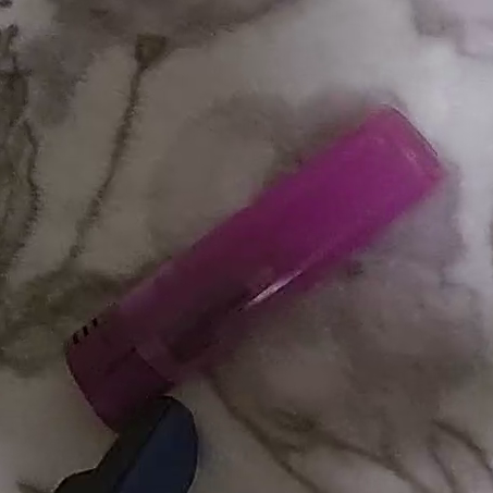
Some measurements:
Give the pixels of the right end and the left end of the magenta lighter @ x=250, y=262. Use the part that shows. x=425, y=137 and x=79, y=391
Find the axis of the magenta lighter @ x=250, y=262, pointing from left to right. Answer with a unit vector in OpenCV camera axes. (0.81, -0.58, 0.02)
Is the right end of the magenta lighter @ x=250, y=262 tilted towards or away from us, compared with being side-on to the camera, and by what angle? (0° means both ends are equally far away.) 0 degrees
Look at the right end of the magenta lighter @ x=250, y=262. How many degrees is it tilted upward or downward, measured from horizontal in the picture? 36 degrees up
